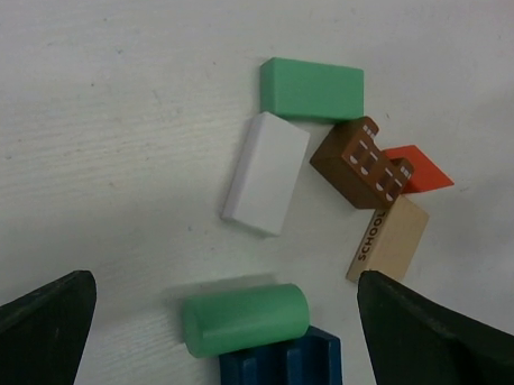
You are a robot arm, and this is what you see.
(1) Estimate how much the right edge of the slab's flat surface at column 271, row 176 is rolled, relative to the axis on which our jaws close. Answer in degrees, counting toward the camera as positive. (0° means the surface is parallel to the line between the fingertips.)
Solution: -16
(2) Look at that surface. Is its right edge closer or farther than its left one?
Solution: Farther
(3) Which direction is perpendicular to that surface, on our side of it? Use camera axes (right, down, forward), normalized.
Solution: [0.31, 0.00, -0.95]
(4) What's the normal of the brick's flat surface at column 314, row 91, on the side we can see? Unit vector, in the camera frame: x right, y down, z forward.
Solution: [0.44, 0.01, -0.90]
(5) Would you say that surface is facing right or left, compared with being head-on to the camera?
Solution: Right
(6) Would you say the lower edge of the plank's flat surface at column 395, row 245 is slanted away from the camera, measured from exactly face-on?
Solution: Yes
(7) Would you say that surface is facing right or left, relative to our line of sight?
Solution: Right
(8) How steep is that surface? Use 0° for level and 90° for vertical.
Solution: 11 degrees
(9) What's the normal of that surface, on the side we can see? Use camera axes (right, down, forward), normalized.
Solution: [0.55, 0.13, -0.83]
